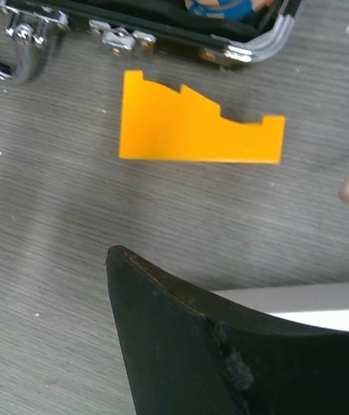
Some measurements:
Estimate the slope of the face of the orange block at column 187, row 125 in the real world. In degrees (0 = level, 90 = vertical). 1°
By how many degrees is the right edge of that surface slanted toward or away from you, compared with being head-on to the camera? away by 7°
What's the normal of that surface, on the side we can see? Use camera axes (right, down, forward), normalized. [0.10, 0.14, -0.99]
